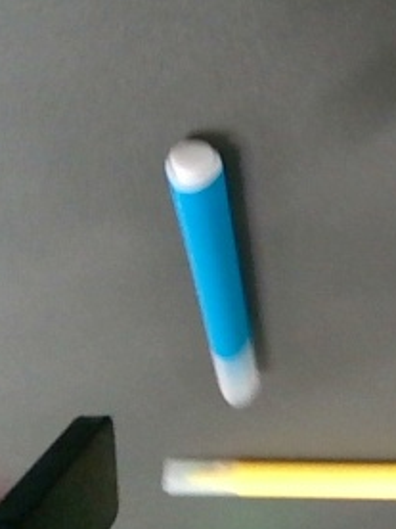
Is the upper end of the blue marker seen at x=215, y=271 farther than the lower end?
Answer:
no
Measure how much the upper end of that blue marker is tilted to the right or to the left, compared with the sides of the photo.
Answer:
left by 12°
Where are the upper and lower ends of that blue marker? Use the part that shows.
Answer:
x=188, y=140 and x=243, y=406
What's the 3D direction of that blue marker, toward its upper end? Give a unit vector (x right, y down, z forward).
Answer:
[-0.14, -0.58, -0.80]
